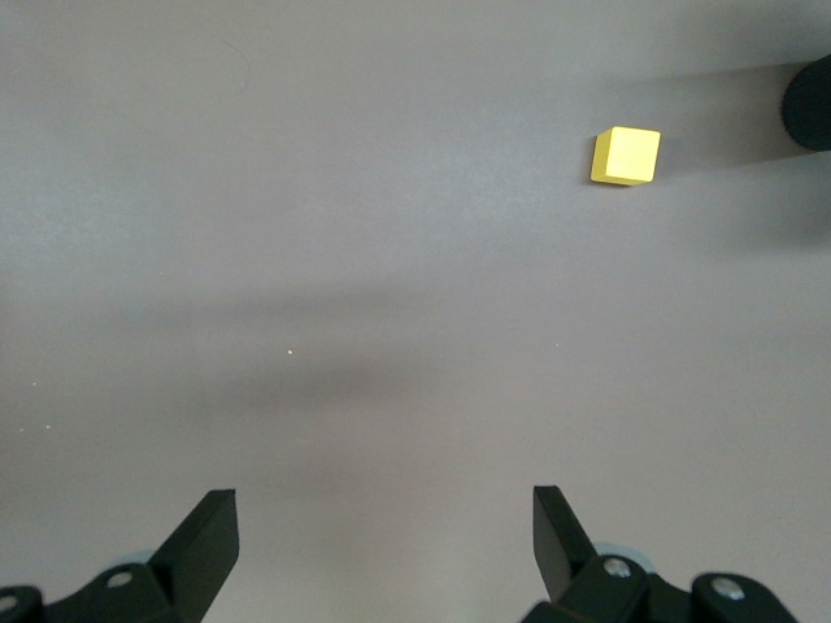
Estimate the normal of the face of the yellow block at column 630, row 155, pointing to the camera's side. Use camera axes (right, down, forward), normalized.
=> x=-0.03, y=0.17, z=-0.99
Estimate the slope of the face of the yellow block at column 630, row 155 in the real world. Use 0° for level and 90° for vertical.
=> 1 degree
